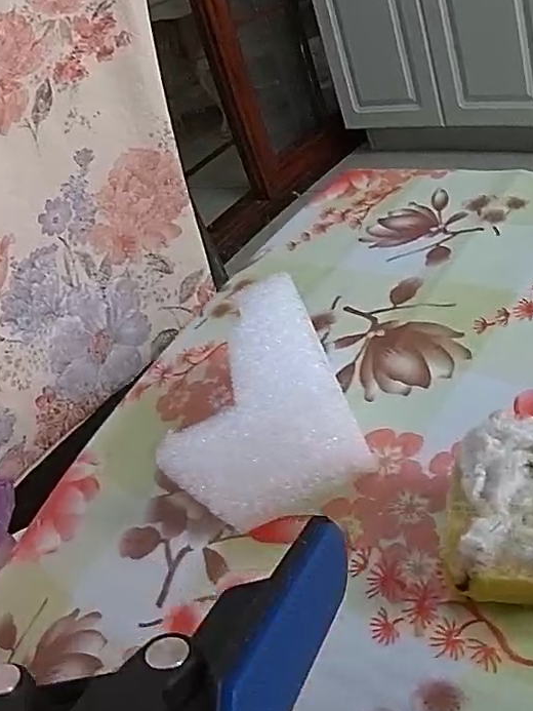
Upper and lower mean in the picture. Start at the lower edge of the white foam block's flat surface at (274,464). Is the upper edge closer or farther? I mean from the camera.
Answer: closer
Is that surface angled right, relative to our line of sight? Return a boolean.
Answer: true
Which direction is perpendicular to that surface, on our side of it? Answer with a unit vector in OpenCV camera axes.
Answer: [0.14, 0.54, -0.83]
